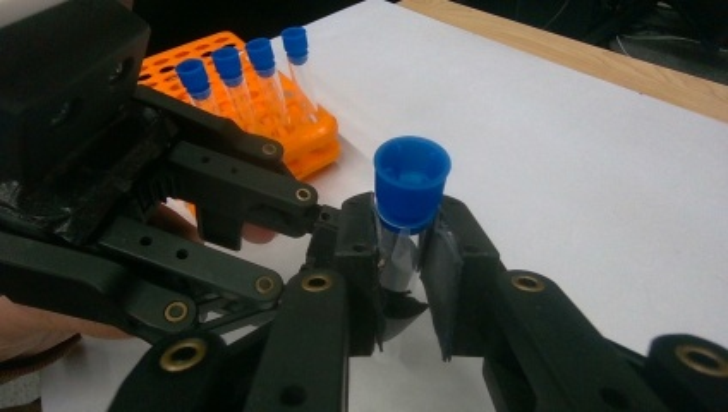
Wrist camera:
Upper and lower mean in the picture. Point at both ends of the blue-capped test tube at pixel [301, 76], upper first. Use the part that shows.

[291, 27] and [310, 121]

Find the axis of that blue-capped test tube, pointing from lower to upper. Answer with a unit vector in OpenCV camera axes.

[-0.03, -0.55, -0.83]

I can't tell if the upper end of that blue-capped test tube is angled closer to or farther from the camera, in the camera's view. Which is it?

closer

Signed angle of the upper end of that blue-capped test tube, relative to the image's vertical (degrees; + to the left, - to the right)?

12

